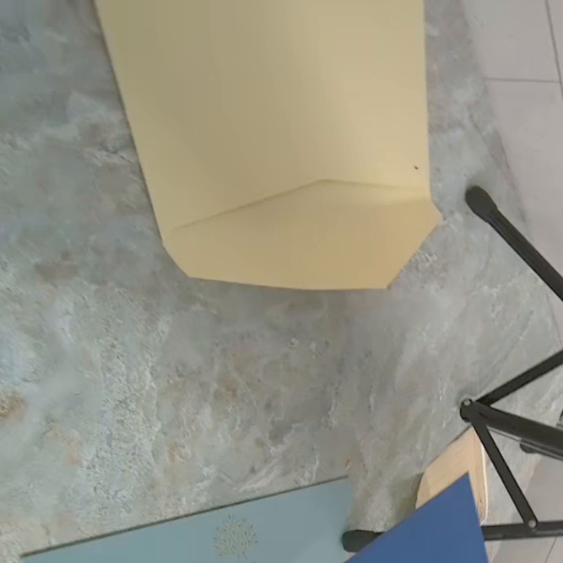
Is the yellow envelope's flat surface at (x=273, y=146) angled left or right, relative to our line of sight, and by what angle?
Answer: Right by 39°
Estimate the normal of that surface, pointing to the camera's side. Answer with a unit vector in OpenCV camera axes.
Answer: x=0.63, y=0.11, z=-0.77
